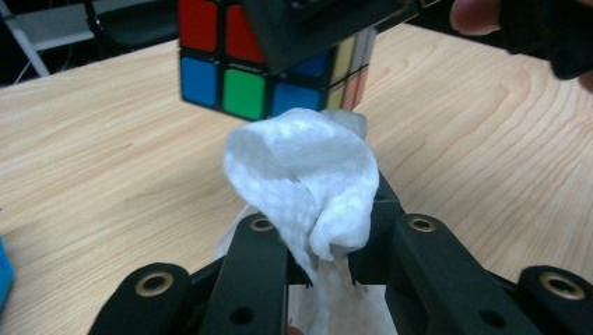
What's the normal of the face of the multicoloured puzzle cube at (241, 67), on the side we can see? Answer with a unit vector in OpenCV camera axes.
[-0.40, 0.42, -0.81]
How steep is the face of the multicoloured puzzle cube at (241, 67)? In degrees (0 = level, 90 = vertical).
75 degrees.
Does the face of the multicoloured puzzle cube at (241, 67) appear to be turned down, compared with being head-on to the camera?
Yes.
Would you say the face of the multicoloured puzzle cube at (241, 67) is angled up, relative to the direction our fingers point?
No.
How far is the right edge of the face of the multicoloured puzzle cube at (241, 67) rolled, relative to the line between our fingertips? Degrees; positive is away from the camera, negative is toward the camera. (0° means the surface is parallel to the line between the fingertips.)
-24
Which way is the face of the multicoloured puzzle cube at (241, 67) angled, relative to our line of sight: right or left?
Left.
